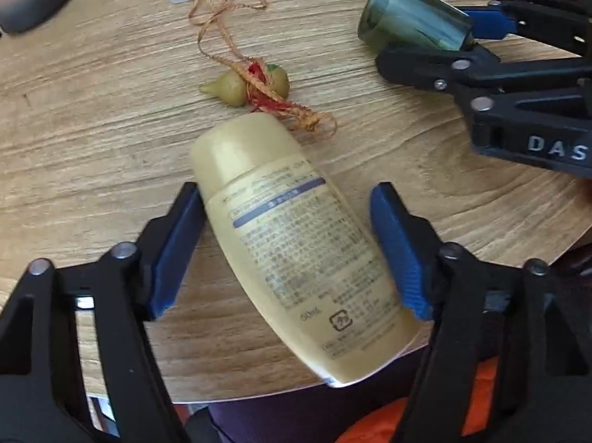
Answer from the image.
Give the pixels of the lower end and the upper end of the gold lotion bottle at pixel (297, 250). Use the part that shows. (378, 370) and (223, 121)
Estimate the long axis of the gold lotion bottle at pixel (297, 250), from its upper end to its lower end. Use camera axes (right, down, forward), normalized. (0.51, 0.84, -0.19)
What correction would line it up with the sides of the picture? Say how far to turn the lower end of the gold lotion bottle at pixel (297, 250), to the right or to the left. turn it 32 degrees to the left
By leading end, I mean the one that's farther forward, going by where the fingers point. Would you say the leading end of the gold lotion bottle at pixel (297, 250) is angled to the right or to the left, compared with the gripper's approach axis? to the left
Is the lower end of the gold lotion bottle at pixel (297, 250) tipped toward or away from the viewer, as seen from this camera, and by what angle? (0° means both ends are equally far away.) 8 degrees toward the viewer
